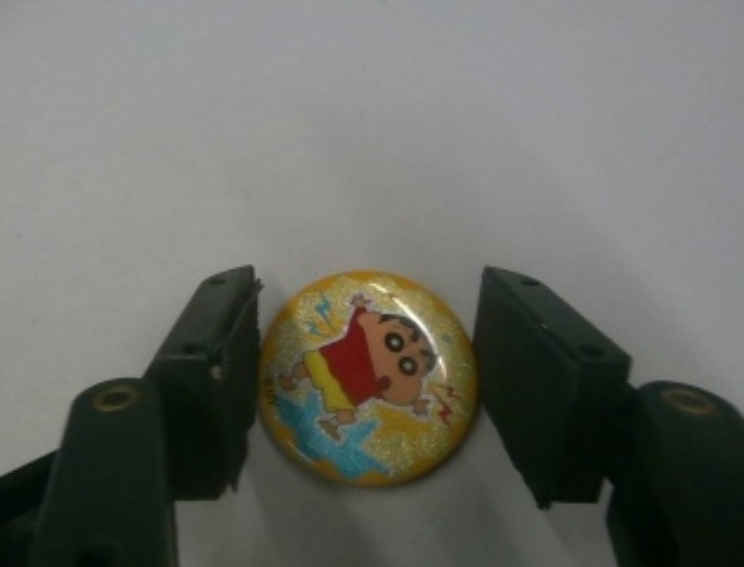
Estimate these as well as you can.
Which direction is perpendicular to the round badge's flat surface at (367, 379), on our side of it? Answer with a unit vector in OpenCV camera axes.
[0.06, -0.41, -0.91]

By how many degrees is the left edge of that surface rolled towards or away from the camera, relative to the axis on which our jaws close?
3° away

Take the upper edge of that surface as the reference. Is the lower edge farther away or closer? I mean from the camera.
closer

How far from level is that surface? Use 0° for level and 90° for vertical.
3°

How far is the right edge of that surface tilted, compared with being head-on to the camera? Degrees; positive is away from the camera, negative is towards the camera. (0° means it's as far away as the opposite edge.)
3

